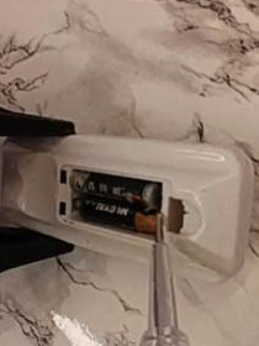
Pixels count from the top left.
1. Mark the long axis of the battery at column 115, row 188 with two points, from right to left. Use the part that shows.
column 161, row 199 and column 70, row 178
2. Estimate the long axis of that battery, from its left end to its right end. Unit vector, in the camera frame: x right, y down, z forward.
[0.78, 0.15, -0.61]
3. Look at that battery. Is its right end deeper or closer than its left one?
Closer.
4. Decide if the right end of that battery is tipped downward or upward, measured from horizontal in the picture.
Down.
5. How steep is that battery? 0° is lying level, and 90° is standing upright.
10°.
